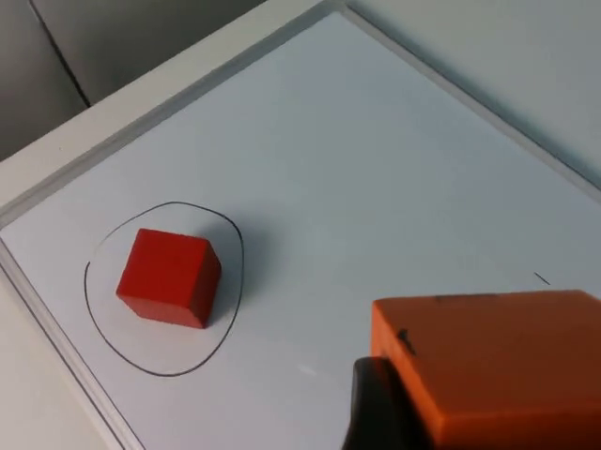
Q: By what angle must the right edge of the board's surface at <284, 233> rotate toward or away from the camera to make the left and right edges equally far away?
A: Turn it away from the camera by 6 deg
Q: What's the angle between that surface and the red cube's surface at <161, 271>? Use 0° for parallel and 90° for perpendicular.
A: 6 deg
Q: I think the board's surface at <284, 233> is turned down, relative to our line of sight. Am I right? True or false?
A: False
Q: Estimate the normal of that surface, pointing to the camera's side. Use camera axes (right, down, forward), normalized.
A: x=-0.07, y=-0.50, z=-0.86
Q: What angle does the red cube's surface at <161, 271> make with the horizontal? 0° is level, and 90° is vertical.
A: 6 deg
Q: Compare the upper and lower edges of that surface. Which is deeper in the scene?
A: Upper
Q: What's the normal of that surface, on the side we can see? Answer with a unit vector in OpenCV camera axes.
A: x=-0.06, y=-0.41, z=-0.91
